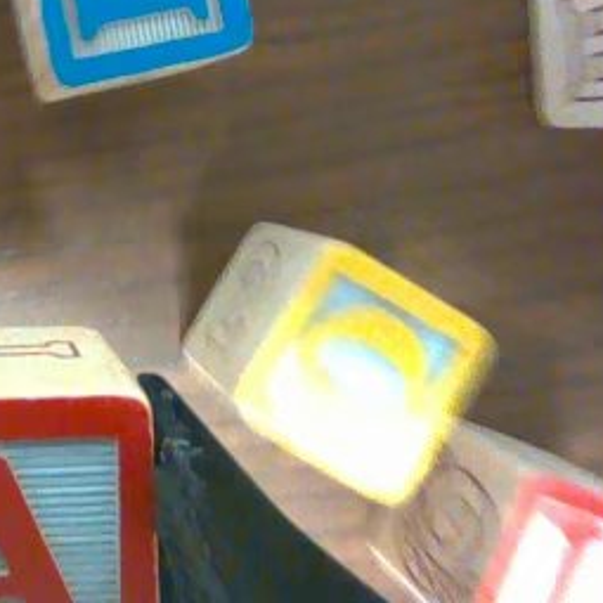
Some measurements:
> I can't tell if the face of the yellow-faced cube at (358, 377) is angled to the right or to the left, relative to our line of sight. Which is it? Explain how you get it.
Normal (right, down, forward): (0.39, 0.21, -0.90)
Result: Right
